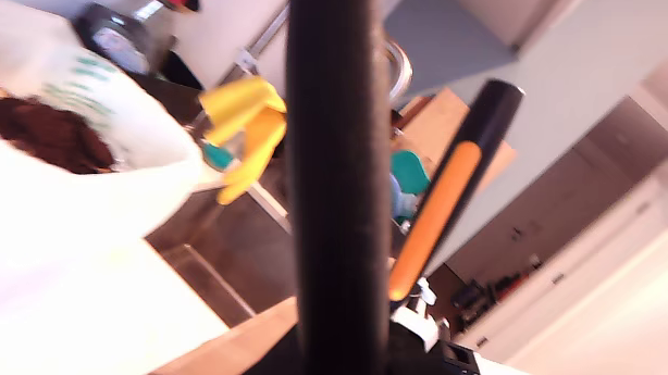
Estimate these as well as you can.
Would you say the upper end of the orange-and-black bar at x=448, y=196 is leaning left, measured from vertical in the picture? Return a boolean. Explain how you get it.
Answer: Ends: upper x=509, y=84; lower x=391, y=300
Result: False
